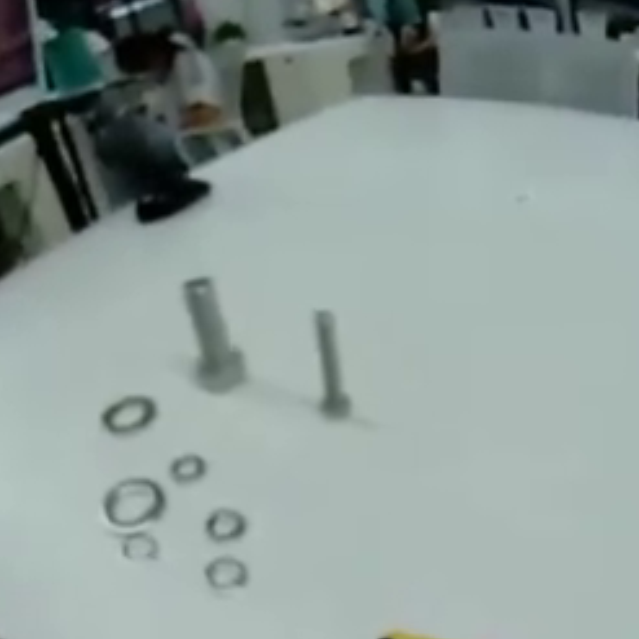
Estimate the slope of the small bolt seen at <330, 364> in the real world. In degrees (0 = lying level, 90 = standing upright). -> 87°
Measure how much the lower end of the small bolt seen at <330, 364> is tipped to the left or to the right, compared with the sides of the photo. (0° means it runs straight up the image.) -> right by 8°
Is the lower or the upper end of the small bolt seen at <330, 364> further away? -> lower
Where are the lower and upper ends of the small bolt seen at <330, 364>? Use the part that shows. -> <337, 419> and <322, 310>
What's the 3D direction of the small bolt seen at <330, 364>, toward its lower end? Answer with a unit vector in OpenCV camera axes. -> x=0.13, y=0.87, z=0.48
